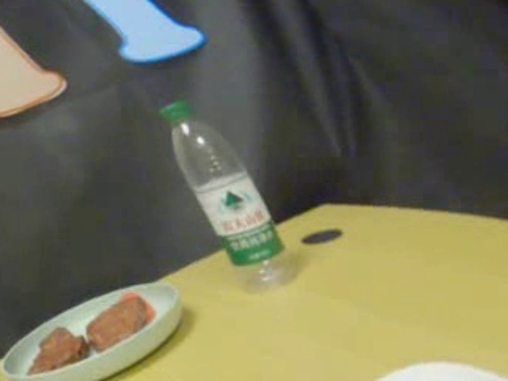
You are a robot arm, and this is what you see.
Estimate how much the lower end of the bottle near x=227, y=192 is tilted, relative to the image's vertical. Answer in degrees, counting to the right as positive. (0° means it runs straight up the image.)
29

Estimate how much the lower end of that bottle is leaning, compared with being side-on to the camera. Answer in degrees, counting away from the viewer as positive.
-3

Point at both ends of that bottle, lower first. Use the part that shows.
x=273, y=286 and x=170, y=103

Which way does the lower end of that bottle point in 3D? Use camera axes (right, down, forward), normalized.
x=0.39, y=0.92, z=-0.04

